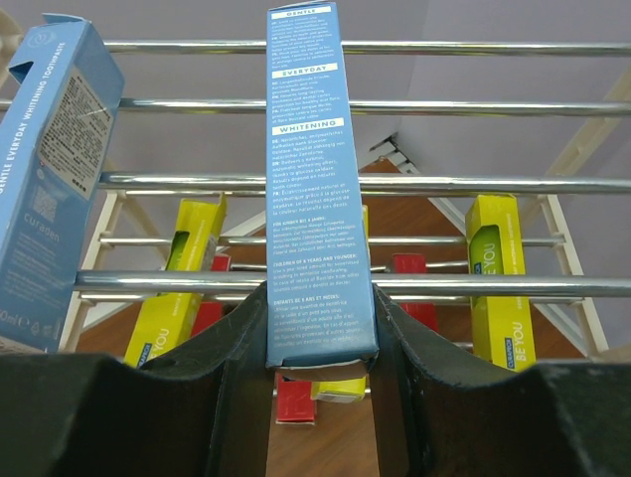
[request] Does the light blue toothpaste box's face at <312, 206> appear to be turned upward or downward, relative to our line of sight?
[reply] up
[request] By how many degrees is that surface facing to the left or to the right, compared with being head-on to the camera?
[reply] 9 deg left
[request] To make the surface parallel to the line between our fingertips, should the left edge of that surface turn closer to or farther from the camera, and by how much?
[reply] turn it 6 deg closer to the camera
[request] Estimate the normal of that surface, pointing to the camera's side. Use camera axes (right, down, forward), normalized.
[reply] x=-0.14, y=-0.41, z=-0.90
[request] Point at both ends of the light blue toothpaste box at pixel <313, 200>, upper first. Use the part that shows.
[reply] <301, 2> and <325, 380>
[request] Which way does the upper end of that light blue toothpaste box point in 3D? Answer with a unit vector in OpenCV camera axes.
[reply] x=-0.06, y=-0.90, z=0.42
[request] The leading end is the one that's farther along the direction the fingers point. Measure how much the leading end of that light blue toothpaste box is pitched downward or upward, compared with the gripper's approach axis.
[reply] 16 deg up
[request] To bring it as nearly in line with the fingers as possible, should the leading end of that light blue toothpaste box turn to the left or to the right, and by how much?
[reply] turn it 4 deg right
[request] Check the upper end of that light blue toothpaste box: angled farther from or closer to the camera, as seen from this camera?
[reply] farther
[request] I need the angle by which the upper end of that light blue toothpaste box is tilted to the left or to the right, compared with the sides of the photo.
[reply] 4 deg left
